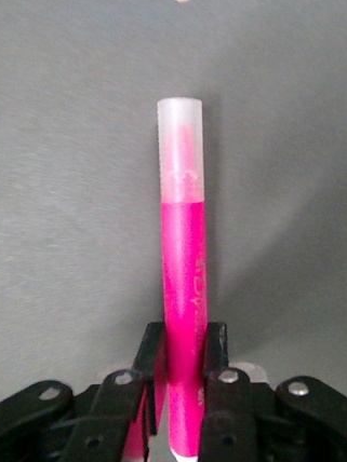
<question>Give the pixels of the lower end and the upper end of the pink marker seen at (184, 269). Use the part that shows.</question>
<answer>(185, 461) and (183, 98)</answer>
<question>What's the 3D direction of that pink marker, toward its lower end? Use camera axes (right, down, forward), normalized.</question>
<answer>x=0.01, y=0.99, z=0.12</answer>
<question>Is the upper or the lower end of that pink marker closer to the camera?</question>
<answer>upper</answer>
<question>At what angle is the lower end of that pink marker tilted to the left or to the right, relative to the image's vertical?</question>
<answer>0°</answer>
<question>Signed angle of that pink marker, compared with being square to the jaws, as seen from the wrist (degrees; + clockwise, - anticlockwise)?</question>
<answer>1</answer>
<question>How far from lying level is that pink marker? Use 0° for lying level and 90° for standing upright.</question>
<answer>2°</answer>
